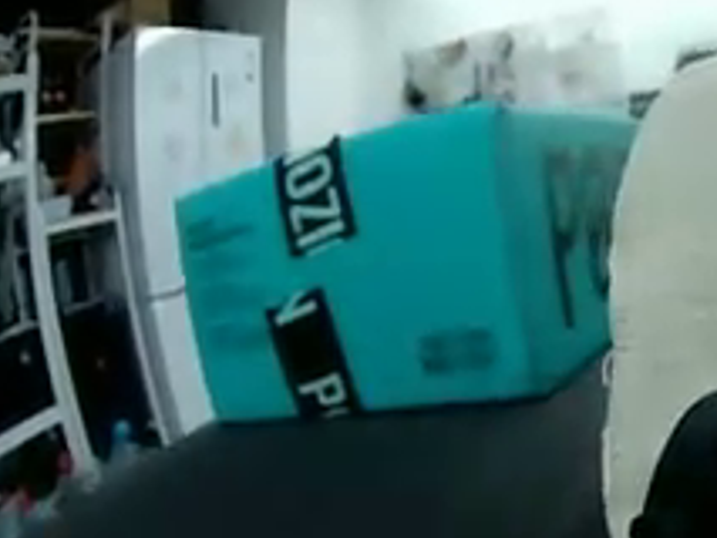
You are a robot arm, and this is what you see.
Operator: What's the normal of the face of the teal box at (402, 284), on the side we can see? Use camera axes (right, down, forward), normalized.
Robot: [-0.58, 0.18, -0.79]
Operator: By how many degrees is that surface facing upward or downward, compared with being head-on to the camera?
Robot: 13° downward.
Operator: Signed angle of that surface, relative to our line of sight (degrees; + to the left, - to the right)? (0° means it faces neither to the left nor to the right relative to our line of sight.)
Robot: 33
